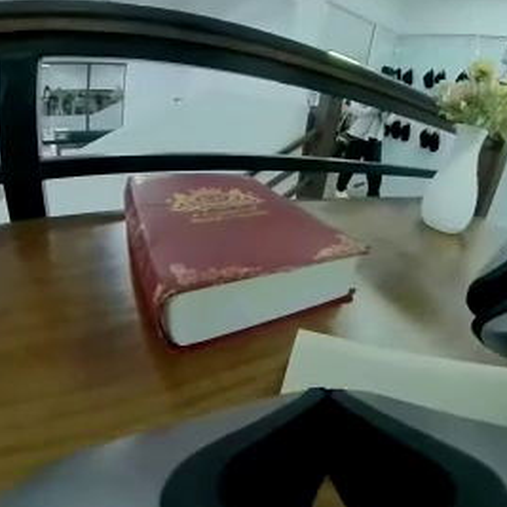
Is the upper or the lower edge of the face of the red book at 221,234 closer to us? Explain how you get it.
Normal (right, down, forward): x=0.06, y=-0.88, z=-0.47
Result: Lower
